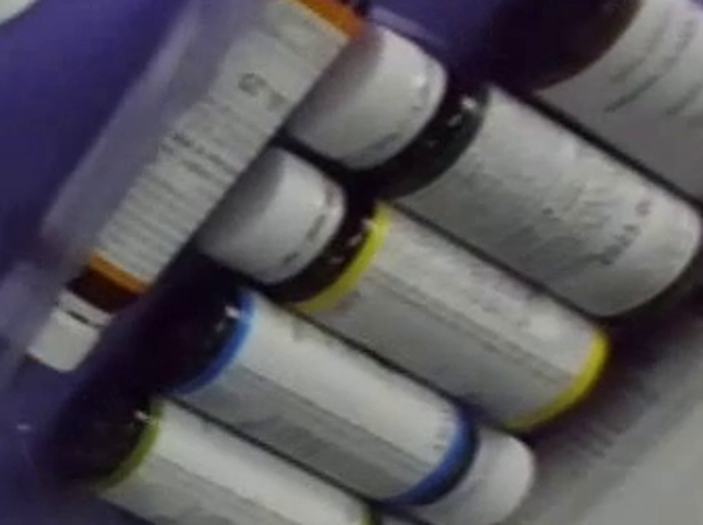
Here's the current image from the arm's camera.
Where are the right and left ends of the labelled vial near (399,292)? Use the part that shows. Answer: (581,400) and (231,192)
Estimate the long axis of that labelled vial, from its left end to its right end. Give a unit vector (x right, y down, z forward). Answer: [0.70, 0.50, 0.52]
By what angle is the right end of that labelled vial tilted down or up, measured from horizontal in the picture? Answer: 31 degrees down
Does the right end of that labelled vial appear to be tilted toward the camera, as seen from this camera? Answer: no
